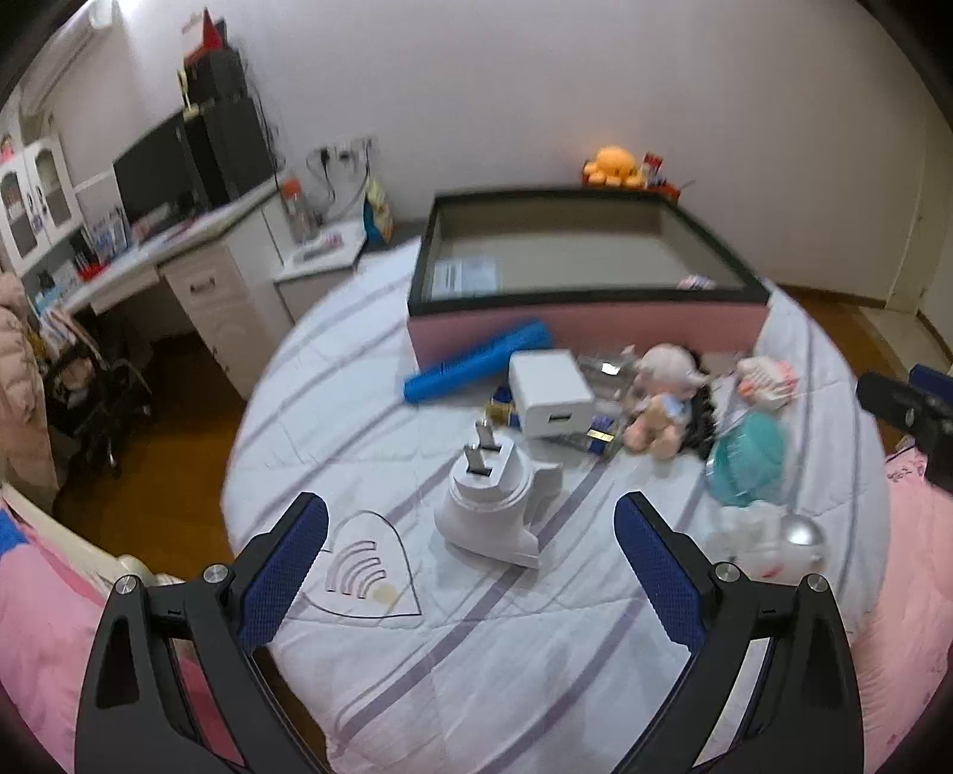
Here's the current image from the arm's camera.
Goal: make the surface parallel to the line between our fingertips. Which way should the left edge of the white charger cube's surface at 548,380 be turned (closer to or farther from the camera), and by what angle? Turn it 4 deg closer to the camera.
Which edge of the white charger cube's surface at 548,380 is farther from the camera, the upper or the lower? Upper.
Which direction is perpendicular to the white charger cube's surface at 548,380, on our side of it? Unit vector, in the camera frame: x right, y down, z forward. (-0.05, -0.78, -0.63)
